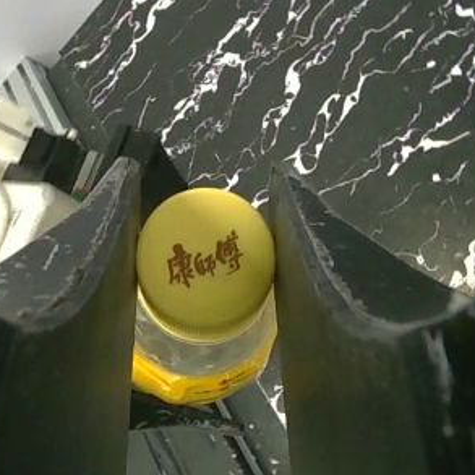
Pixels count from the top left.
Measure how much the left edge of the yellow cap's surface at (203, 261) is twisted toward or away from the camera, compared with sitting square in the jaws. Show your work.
Normal (right, down, forward): [0.14, -0.21, -0.97]
Line between the fingertips: [1.00, -0.01, 0.02]
Result: 7 deg toward the camera

